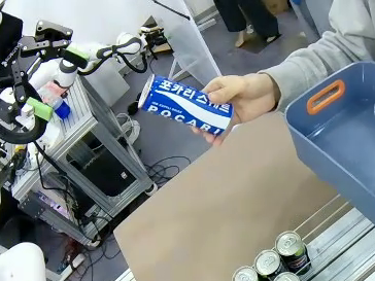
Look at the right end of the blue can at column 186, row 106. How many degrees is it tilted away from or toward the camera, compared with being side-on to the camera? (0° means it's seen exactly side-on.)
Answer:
Away from the camera by 12°
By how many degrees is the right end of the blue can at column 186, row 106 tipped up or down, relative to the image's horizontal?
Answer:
Down by 22°
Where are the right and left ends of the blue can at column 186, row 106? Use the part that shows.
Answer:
column 229, row 123 and column 142, row 89
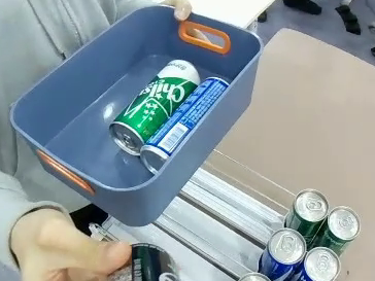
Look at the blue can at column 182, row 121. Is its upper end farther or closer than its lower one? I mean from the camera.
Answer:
Farther
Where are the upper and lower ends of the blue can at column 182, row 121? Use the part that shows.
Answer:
column 221, row 77 and column 144, row 165
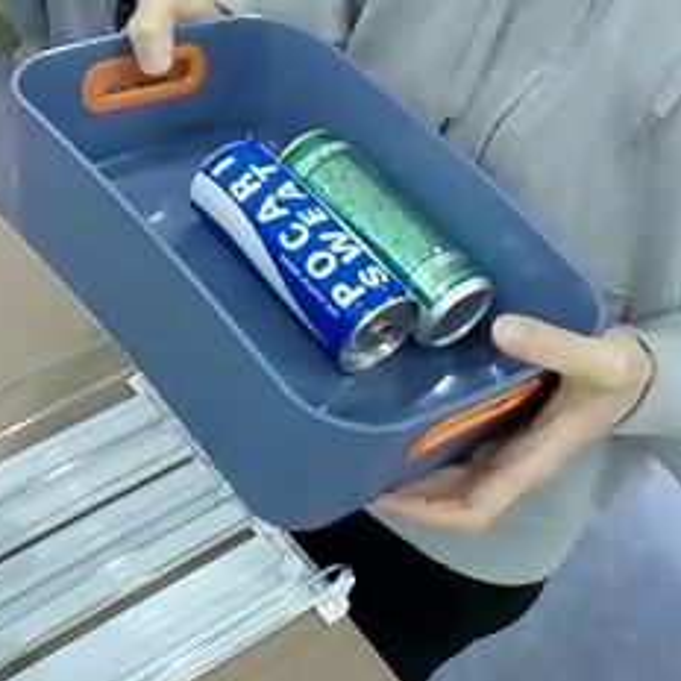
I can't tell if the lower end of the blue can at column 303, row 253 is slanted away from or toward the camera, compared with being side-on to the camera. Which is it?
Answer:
Toward the camera
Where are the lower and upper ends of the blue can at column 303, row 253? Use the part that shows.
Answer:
column 395, row 350 and column 207, row 158
